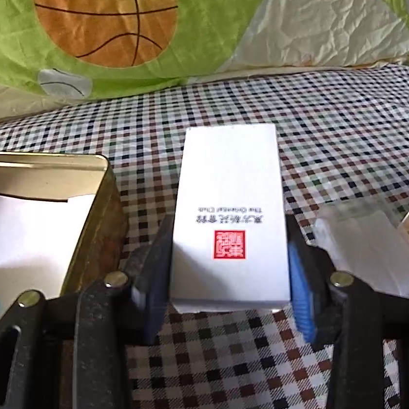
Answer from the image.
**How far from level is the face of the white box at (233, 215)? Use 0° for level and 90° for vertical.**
18 deg

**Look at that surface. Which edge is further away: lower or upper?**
Upper

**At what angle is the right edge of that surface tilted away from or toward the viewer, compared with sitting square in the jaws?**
3 deg toward

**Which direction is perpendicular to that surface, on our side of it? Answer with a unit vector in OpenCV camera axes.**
x=-0.10, y=-0.44, z=-0.89

